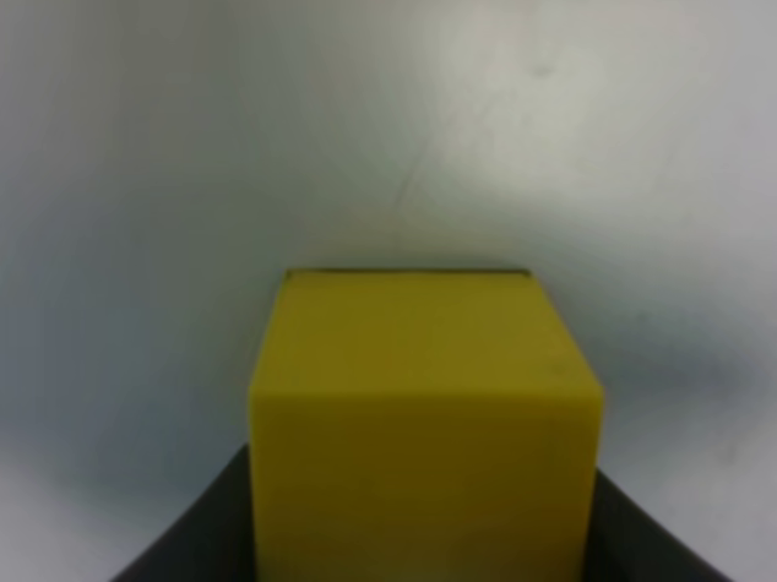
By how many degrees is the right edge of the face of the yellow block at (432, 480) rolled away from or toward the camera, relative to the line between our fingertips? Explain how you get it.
Normal (right, down, forward): x=0.06, y=0.30, z=-0.95
Line between the fingertips: x=1.00, y=-0.01, z=0.00
Result: away from the camera by 3 degrees
